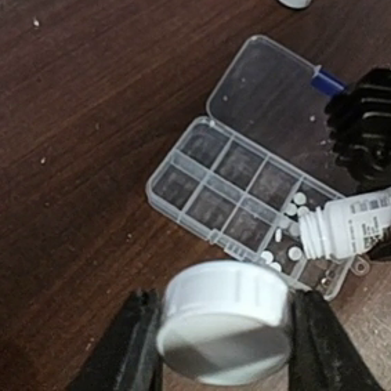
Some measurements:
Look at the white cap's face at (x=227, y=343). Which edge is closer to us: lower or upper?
the upper edge
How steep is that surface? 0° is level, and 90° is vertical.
58 deg
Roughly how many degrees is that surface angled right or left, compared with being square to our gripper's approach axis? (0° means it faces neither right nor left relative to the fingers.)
left by 2 deg
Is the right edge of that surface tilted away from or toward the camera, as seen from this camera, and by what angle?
toward the camera by 4 deg
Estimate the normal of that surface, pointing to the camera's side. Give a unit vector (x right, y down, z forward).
(-0.10, 0.57, -0.81)
